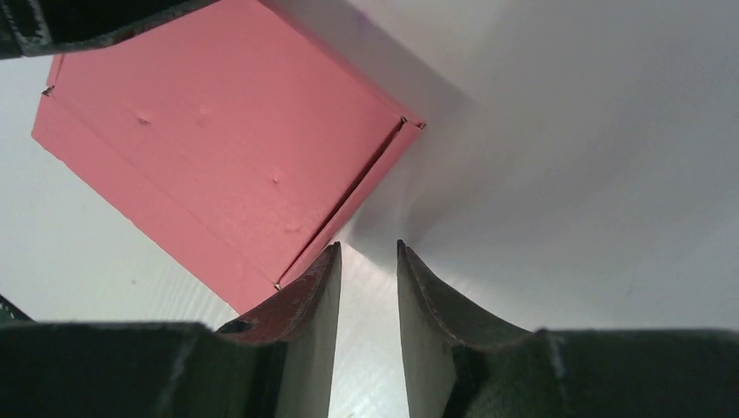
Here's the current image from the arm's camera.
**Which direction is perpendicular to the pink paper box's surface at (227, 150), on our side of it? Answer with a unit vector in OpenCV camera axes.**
[-0.27, 0.28, -0.92]

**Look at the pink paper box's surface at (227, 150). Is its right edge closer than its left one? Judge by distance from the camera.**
yes

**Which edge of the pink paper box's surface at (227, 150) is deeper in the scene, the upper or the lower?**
lower

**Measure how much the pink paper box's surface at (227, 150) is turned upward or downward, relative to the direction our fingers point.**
up by 34°

